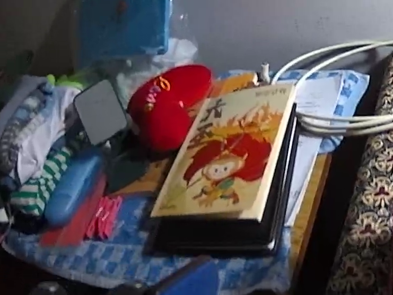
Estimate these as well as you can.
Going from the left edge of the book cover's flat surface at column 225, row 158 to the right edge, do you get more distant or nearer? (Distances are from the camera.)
Nearer
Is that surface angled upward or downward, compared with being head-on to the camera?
Up
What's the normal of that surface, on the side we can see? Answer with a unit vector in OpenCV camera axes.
(-0.48, -0.68, -0.55)
